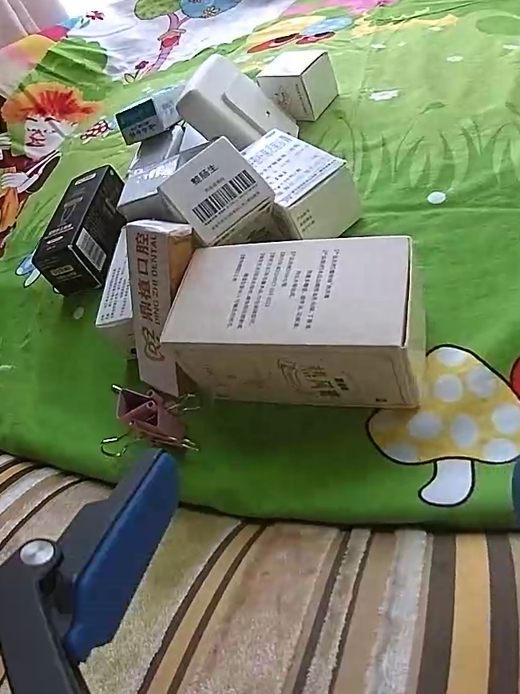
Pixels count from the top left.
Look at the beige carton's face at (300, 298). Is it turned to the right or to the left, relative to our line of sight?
To the left.
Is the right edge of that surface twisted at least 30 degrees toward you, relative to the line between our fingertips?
No.
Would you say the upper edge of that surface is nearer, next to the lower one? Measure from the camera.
No.
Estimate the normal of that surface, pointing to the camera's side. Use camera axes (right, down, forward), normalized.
(-0.36, -0.50, -0.79)
